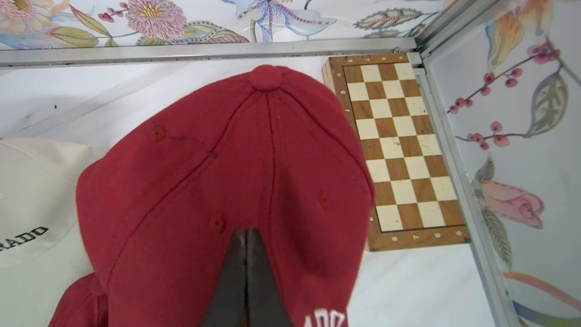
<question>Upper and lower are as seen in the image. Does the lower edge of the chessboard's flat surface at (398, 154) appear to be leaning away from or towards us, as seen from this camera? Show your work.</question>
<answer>Normal (right, down, forward): (0.20, -0.15, -0.97)
Result: towards us</answer>
